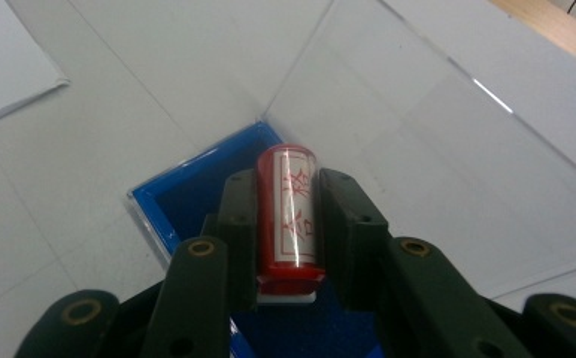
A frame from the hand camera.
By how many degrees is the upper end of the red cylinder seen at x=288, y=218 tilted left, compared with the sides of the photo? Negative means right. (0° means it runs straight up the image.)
0
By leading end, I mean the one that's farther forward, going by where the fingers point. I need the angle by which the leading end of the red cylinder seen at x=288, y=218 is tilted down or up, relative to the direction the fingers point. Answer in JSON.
{"direction": "up", "degrees": 50}
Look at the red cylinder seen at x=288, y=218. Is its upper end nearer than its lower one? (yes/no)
No
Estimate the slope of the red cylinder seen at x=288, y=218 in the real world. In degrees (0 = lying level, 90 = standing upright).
3 degrees
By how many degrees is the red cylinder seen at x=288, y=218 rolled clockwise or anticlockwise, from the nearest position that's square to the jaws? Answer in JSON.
{"direction": "clockwise", "degrees": 2}
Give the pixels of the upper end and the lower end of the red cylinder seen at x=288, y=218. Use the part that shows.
x=288, y=145 and x=288, y=295
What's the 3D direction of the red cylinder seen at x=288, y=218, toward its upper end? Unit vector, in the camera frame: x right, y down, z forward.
(0.00, -0.93, 0.37)
